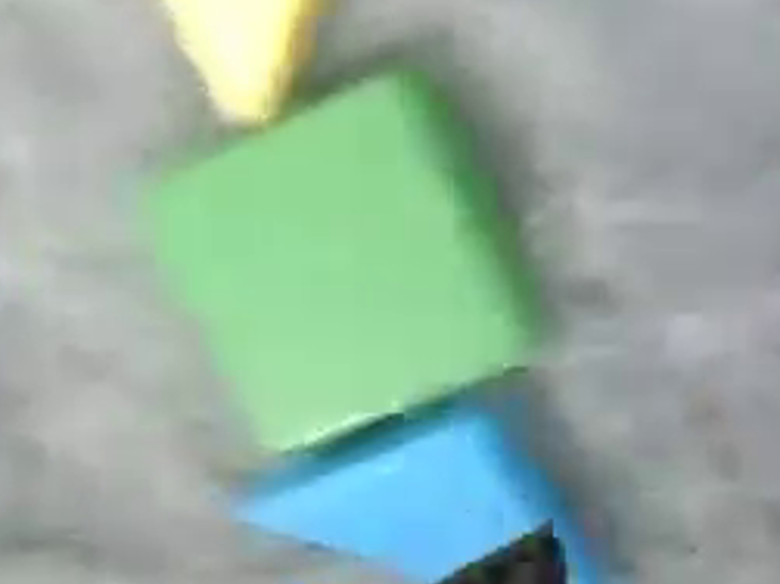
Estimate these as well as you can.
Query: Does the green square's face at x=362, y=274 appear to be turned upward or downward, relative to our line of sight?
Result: Downward
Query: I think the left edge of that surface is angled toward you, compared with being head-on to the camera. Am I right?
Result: Nope
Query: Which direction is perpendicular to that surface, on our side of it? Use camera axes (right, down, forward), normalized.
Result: x=-0.27, y=0.24, z=-0.93
